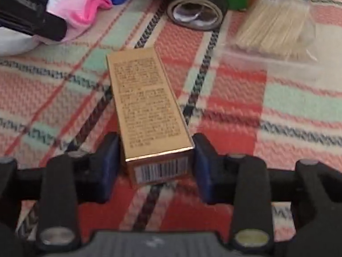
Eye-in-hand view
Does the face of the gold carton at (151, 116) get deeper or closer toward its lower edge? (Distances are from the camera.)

Closer

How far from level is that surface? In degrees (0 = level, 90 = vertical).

3°

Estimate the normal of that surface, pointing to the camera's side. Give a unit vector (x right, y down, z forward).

x=-0.08, y=-0.63, z=-0.77

